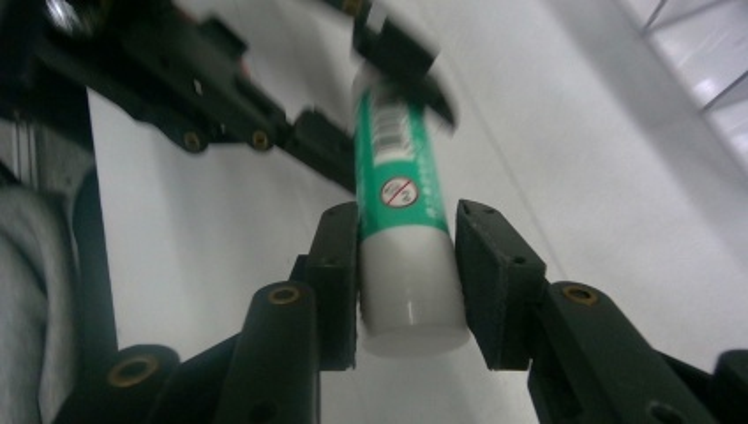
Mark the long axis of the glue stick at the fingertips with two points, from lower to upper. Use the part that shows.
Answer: column 418, row 356 and column 381, row 68
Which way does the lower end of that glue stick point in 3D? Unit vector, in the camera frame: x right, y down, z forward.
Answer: (0.09, 0.92, -0.39)
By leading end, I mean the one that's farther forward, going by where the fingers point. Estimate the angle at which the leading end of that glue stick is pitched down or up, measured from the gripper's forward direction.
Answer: 49° up
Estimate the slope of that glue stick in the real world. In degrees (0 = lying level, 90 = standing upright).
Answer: 7°
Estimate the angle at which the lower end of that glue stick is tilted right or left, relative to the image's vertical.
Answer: 7° right
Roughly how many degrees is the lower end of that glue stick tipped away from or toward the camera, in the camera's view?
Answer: 26° toward
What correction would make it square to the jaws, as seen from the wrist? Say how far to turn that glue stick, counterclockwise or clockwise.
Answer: turn it 7° clockwise
